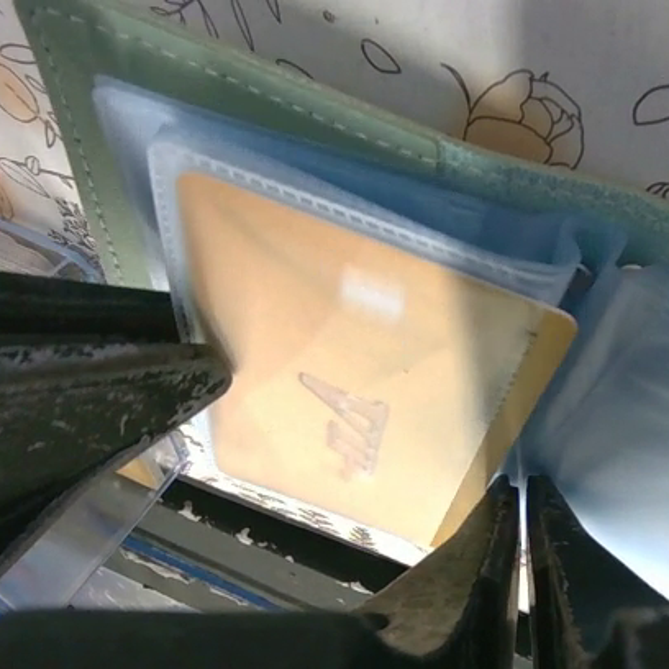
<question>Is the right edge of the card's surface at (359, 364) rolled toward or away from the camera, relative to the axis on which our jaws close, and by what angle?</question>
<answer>toward by 12°</answer>
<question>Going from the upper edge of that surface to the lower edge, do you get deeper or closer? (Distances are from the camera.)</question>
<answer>deeper</answer>
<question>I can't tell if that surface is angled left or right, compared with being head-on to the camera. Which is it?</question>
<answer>left</answer>
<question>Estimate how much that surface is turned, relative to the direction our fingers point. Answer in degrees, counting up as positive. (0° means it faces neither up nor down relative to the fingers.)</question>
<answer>1</answer>
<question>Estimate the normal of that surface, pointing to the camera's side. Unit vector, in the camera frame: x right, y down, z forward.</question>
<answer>(-0.38, 0.68, -0.62)</answer>
